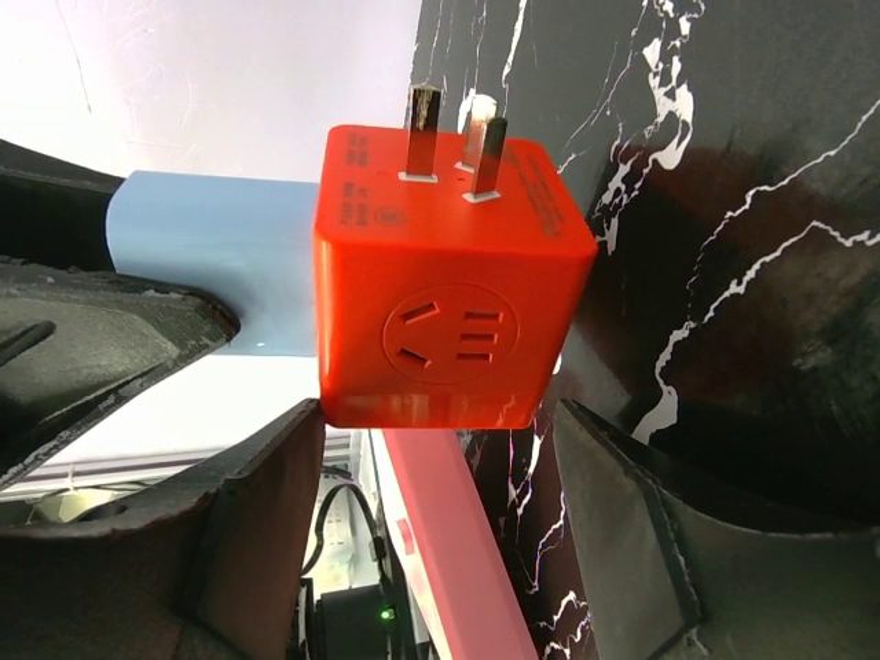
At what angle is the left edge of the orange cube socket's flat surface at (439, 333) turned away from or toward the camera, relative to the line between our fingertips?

toward the camera by 5 degrees

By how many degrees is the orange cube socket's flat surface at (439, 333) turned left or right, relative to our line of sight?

right by 7 degrees

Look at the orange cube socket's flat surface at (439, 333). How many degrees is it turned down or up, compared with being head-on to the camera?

down by 41 degrees

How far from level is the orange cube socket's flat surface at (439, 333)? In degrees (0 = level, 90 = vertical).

81 degrees

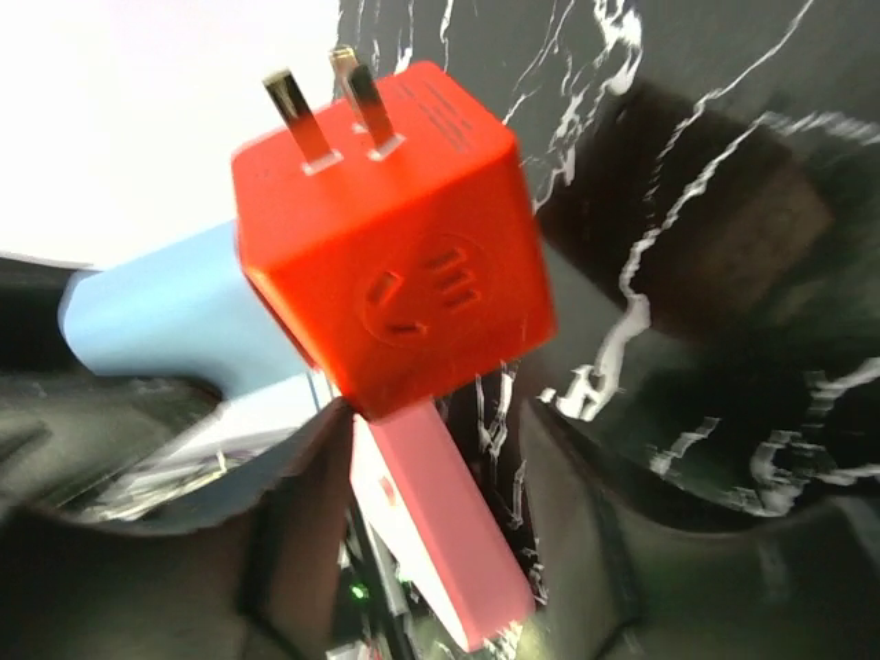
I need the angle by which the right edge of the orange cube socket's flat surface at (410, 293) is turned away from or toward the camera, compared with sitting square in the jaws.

away from the camera by 16 degrees

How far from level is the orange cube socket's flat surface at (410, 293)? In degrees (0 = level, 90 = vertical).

82 degrees

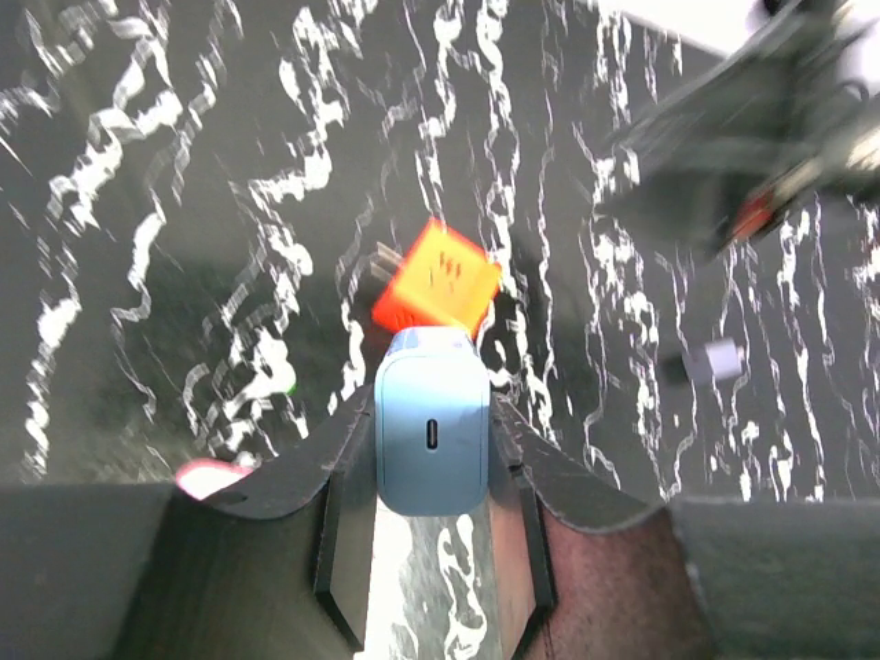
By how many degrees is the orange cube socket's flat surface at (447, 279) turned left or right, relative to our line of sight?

right by 19 degrees

